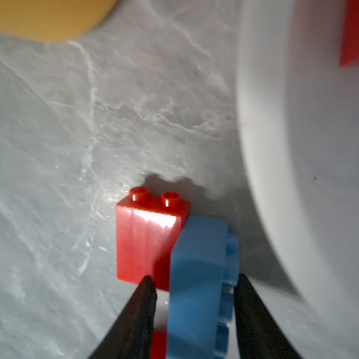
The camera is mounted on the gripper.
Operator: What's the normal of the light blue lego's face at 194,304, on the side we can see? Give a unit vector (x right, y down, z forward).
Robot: x=-0.21, y=0.22, z=-0.95
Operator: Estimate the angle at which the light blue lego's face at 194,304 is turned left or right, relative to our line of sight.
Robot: 11 degrees left
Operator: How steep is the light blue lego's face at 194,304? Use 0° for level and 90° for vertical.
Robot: 4 degrees
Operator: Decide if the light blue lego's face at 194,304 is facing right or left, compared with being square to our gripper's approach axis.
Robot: left
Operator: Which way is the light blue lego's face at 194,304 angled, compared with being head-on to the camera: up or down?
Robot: down
